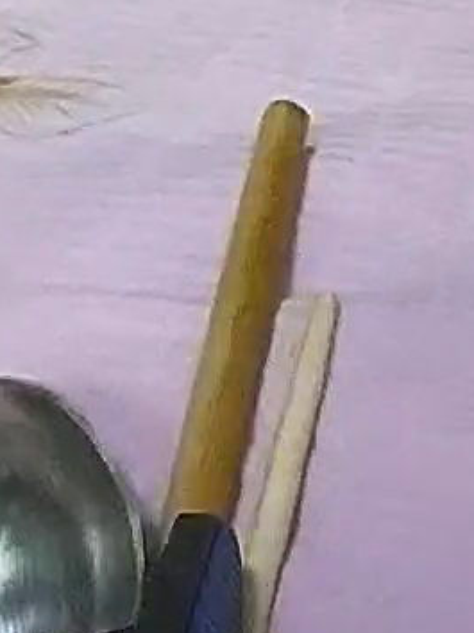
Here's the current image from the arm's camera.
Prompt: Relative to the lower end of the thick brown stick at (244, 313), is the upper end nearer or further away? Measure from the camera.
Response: Further away

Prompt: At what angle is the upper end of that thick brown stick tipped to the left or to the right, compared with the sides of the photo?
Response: 13° right

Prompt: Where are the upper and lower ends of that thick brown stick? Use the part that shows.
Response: (294, 102) and (197, 525)

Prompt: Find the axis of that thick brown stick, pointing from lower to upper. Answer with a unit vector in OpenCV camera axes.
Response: x=0.18, y=-0.74, z=0.65

